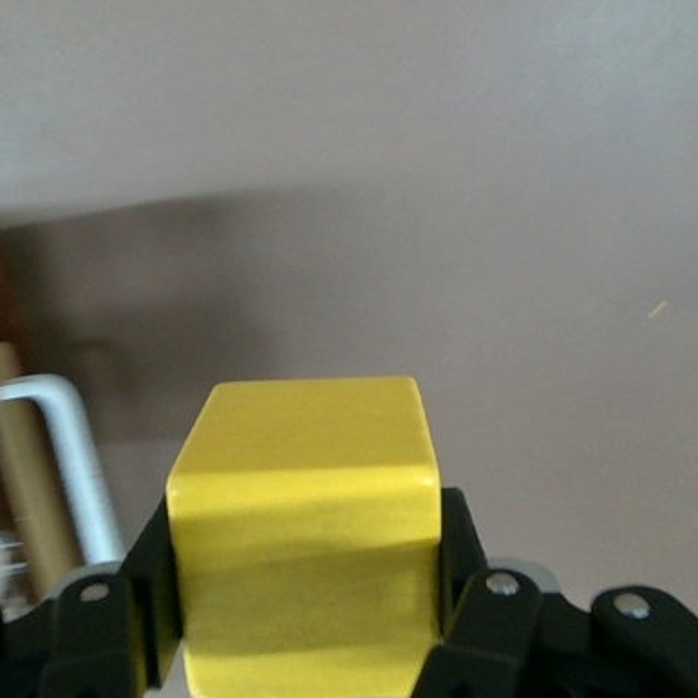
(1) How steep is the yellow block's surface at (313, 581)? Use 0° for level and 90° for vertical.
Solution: 5°
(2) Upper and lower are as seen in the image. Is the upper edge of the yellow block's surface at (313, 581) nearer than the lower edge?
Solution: yep
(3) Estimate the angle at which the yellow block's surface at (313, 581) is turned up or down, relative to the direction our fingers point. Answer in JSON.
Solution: {"direction": "down", "degrees": 3}
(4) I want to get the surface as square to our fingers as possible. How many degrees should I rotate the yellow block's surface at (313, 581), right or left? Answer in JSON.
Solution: {"turn": "right", "degrees": 2}
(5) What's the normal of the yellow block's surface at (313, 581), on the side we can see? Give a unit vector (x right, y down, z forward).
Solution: [-0.03, 0.28, -0.96]
